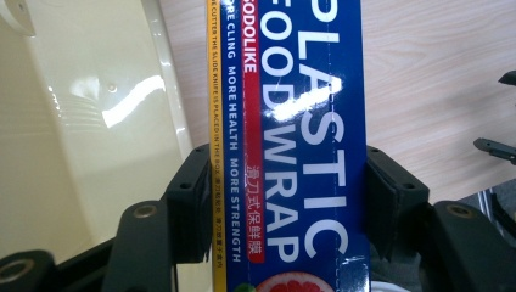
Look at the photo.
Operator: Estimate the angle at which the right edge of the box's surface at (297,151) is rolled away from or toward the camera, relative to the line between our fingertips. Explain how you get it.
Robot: Normal (right, down, forward): (0.10, -0.06, -0.99)
Line between the fingertips: (1.00, 0.00, 0.00)
Result: away by 6°
